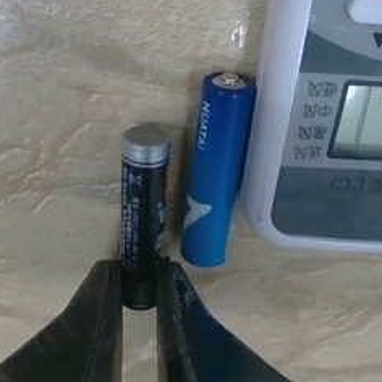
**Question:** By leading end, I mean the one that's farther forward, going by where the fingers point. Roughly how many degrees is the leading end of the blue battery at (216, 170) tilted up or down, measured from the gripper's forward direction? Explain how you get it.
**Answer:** Ends: upper (231, 73); lower (202, 266)
Axis, lower to upper (right, down, forward): (0.11, -0.86, -0.50)
Fingers: (-0.04, -0.76, 0.65)
Result: 71° up.

